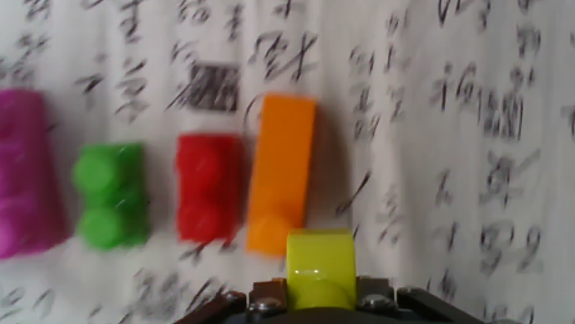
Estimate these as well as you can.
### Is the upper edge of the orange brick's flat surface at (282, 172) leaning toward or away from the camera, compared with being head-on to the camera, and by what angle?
Away by 7 deg

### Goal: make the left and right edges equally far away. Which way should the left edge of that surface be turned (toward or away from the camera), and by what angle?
Turn it away from the camera by 4 deg

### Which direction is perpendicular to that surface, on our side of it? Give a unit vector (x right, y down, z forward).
x=0.08, y=-0.15, z=-0.99

